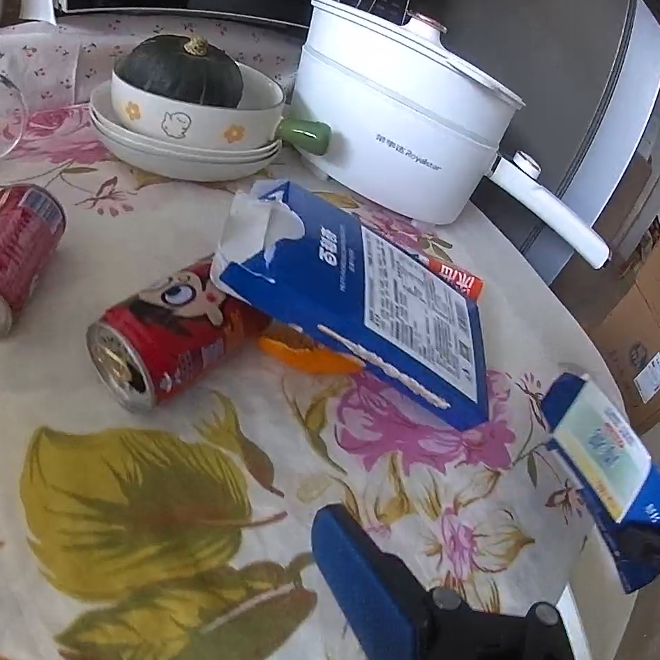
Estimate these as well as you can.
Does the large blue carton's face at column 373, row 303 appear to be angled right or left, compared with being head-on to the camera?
Right.

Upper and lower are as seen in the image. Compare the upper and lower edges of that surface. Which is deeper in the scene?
Upper.

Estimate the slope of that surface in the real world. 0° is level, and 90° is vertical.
13°.

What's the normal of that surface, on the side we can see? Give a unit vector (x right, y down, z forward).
x=0.58, y=-0.47, z=-0.67

